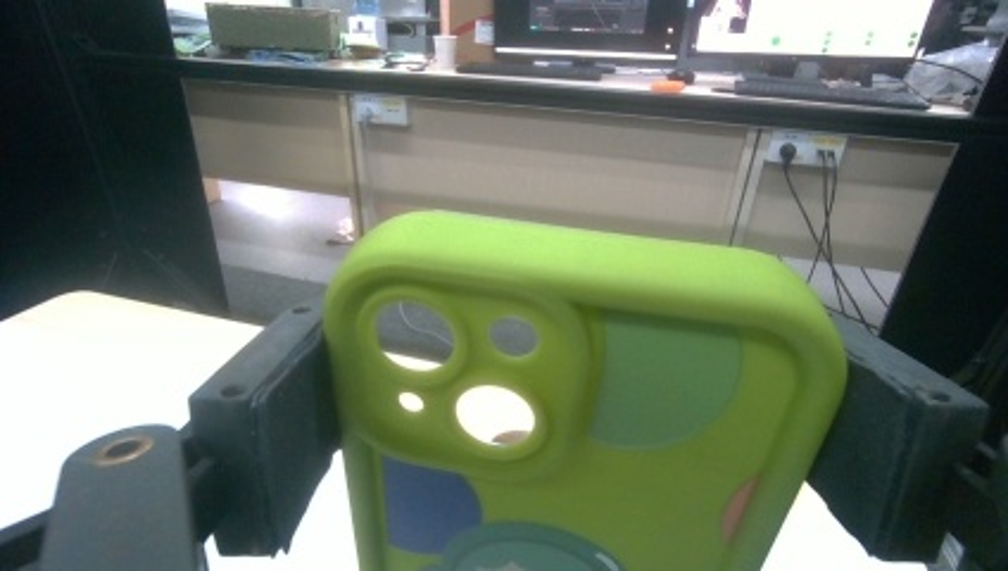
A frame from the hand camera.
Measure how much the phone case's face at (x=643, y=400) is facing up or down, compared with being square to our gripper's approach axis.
down by 4 deg

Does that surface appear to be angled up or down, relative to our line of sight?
down

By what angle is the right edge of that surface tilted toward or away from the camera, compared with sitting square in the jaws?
toward the camera by 8 deg

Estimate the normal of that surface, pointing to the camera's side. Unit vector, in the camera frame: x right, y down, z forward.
x=-0.13, y=0.37, z=-0.92

